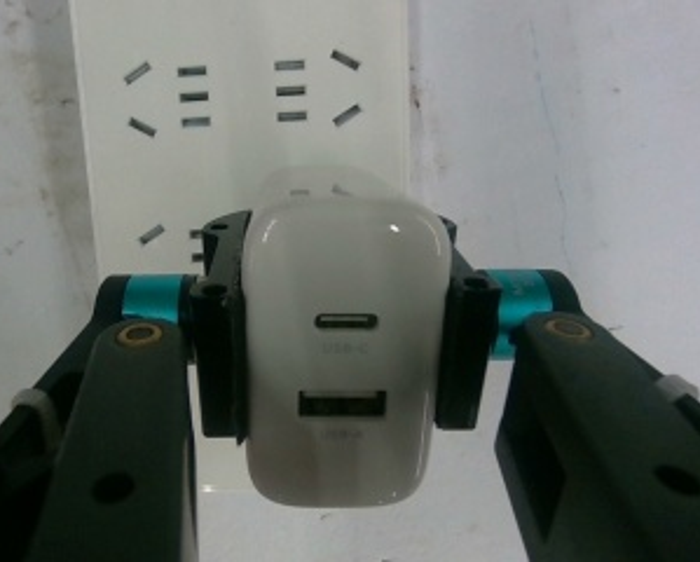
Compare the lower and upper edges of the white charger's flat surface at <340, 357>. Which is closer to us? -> Upper.
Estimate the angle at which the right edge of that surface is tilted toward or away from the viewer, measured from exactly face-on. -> 5° away.
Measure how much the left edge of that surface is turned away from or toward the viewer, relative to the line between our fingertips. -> 2° away.
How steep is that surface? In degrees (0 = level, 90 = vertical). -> 6°.
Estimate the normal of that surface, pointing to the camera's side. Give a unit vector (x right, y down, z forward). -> (0.10, 0.27, -0.96)
